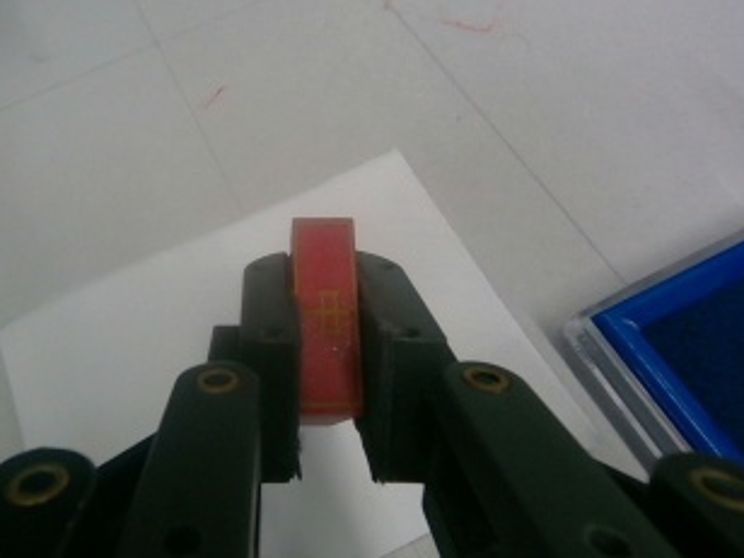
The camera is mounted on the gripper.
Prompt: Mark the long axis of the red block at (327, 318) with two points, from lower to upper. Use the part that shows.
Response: (334, 423) and (320, 217)

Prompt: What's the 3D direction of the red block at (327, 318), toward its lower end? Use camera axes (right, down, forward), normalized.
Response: [0.10, 0.94, -0.33]

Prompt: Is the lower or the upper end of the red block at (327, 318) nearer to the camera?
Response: lower

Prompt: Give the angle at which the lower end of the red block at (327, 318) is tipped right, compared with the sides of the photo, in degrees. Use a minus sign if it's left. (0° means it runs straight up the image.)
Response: 4

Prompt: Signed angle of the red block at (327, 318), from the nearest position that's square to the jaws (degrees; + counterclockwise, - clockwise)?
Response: 2

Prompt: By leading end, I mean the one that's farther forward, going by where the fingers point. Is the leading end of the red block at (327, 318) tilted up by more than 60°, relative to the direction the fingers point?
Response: no

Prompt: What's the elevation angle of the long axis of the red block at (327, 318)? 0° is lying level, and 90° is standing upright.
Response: 3°

